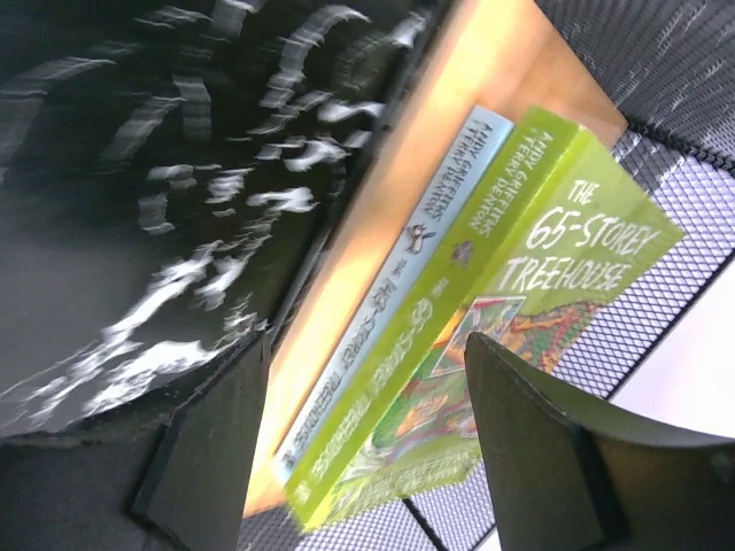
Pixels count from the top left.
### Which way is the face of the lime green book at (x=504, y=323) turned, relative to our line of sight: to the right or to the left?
to the right

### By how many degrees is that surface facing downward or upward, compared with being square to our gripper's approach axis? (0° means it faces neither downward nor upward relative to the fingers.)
upward by 8 deg

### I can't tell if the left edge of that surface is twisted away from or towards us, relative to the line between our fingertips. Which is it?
towards us

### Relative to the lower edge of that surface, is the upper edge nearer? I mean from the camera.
yes

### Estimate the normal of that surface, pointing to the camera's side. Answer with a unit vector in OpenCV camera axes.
(0.50, 0.56, -0.66)

